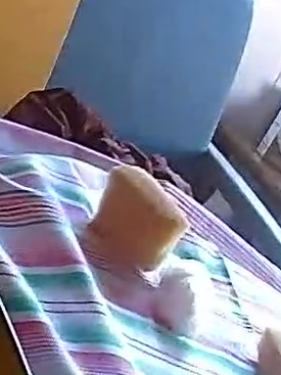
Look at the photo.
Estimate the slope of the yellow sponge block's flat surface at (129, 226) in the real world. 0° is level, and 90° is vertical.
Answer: 86 degrees
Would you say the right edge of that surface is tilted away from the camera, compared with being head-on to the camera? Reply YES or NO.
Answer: NO
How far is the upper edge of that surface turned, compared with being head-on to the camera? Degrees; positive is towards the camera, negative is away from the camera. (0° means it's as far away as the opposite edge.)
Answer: 8
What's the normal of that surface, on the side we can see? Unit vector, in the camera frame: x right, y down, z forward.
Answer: (-0.46, 0.07, -0.88)
